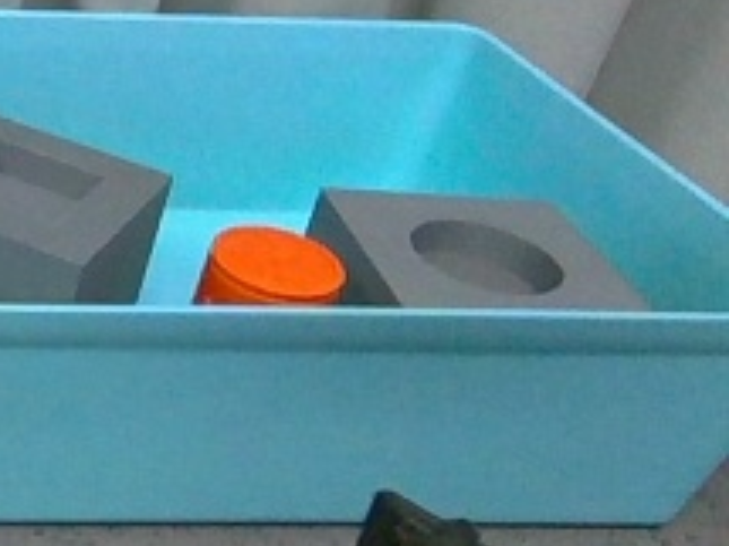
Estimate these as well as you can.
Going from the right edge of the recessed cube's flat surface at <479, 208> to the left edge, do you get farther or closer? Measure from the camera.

Closer

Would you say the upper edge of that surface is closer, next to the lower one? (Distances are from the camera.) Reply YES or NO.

NO

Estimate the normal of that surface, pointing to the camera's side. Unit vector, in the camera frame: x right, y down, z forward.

(0.30, -0.81, -0.50)

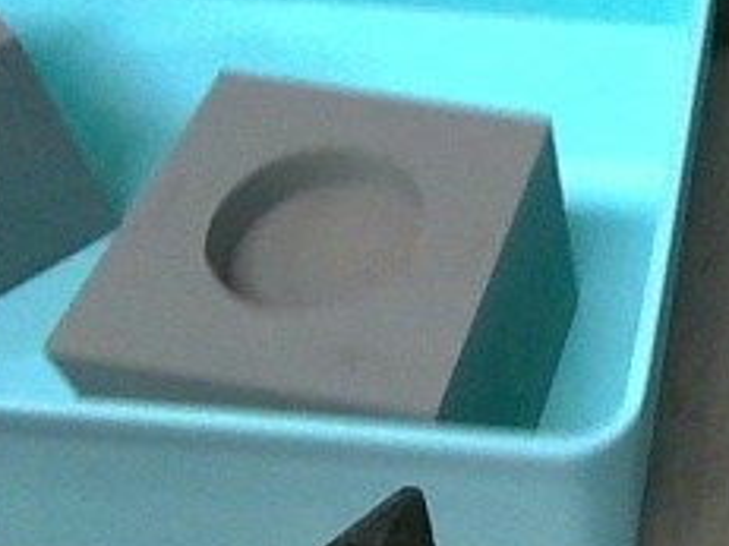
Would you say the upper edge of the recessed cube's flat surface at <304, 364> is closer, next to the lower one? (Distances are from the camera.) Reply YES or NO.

NO

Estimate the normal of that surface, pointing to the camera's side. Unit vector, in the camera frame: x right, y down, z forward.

(-0.20, -0.60, -0.77)

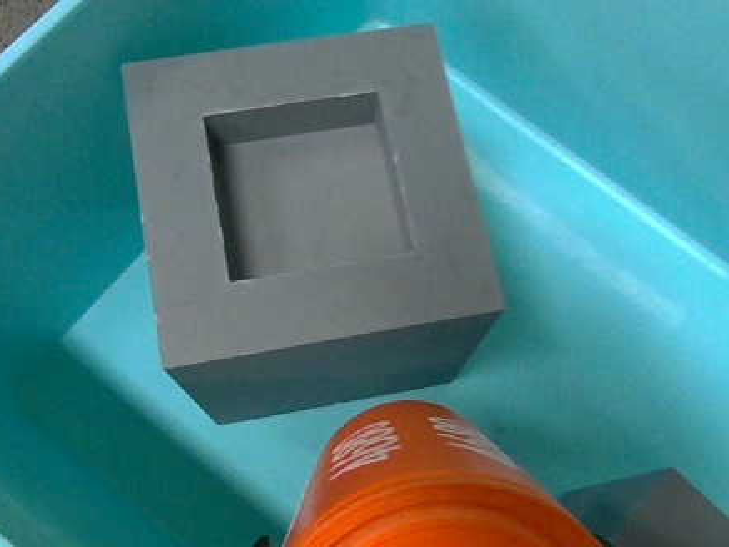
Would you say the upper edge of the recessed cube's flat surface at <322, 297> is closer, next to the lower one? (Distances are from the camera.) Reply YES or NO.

NO

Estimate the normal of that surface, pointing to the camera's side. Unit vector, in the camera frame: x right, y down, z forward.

(0.05, -0.40, -0.91)

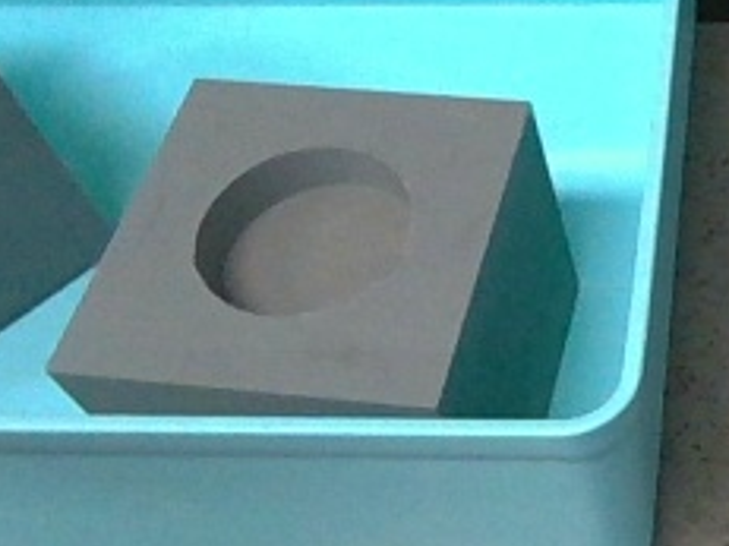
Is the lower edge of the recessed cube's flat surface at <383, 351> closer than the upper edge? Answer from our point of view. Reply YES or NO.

YES

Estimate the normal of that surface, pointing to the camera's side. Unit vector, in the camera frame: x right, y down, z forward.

(-0.26, -0.59, -0.76)

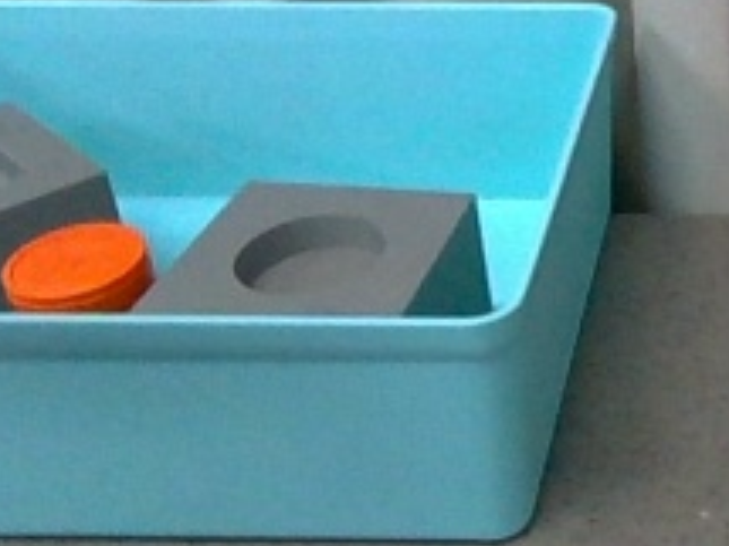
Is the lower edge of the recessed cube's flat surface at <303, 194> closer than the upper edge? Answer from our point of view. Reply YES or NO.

YES

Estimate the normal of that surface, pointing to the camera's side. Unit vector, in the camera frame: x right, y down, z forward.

(-0.17, -0.83, -0.53)

